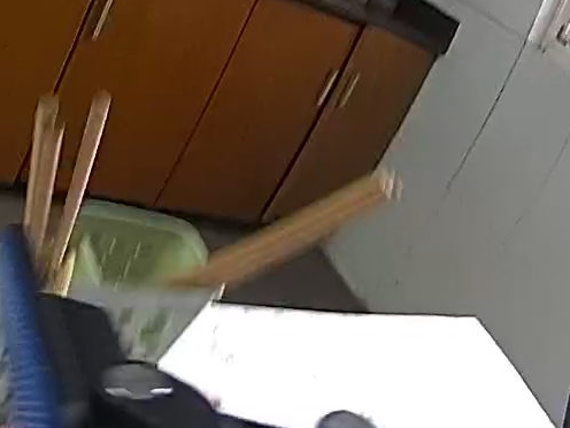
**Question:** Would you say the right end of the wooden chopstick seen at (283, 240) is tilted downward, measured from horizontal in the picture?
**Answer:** no

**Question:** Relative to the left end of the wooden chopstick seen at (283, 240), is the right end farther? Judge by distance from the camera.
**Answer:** no

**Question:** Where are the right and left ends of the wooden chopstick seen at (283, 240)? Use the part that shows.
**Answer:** (396, 178) and (166, 295)

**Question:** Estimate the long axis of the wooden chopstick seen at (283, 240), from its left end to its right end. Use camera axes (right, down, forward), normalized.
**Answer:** x=0.85, y=-0.42, z=-0.33

